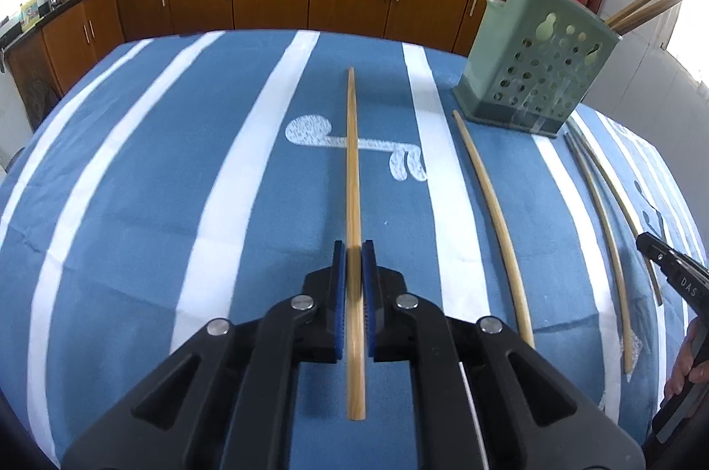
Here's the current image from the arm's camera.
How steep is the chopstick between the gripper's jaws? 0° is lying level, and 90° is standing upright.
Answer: 3 deg
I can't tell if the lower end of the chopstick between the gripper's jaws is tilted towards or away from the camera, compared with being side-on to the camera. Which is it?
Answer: Towards the camera
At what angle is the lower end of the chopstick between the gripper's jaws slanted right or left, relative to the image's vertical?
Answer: Right by 1 deg
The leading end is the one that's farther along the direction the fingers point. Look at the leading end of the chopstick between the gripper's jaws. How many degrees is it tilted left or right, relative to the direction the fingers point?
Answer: Left by 1 deg
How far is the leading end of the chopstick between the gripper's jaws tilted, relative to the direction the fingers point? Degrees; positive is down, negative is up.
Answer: -34
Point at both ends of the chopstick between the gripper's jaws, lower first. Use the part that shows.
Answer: (357, 421) and (350, 67)
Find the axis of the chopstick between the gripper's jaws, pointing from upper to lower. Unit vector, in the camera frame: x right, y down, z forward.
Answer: (0.02, 0.87, -0.49)
